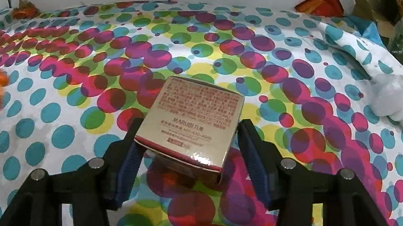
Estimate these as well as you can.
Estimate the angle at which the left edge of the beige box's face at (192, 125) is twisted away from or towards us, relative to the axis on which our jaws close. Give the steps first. Normal (right, down, forward): (-0.03, -0.44, -0.90)
Line between the fingertips: (1.00, 0.00, 0.05)
Result: 4 degrees away from us
